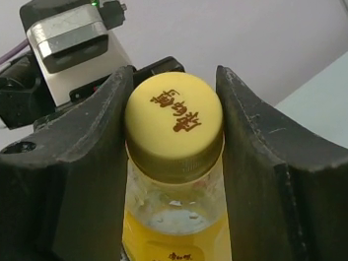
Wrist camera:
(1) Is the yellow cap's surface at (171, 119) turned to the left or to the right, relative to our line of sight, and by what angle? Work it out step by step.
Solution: Normal (right, down, forward): x=-0.09, y=-0.40, z=-0.91
Result: 6° left
